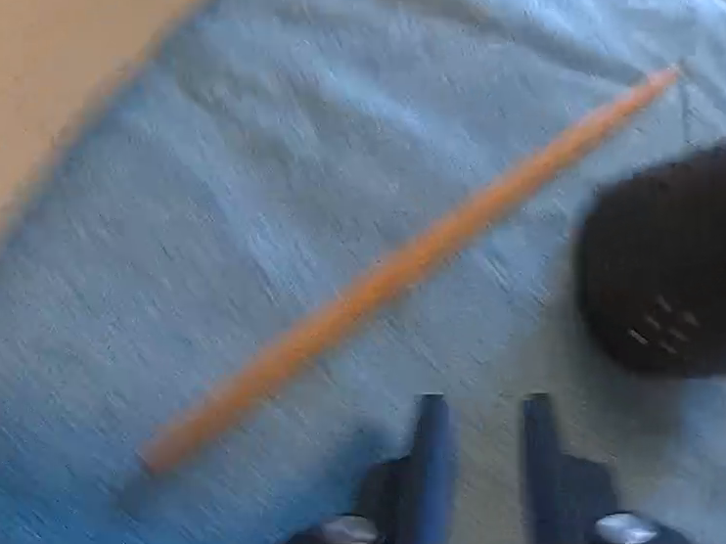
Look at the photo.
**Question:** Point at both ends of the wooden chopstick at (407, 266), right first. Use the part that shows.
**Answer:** (677, 70) and (143, 469)

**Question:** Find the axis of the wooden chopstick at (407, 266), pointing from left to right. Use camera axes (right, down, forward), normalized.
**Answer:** x=0.75, y=-0.54, z=0.37

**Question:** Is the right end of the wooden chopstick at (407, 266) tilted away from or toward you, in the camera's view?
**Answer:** away from me

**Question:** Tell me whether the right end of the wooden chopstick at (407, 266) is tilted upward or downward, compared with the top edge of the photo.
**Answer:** upward

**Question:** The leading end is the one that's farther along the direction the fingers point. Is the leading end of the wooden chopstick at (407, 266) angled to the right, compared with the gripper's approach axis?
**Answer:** yes

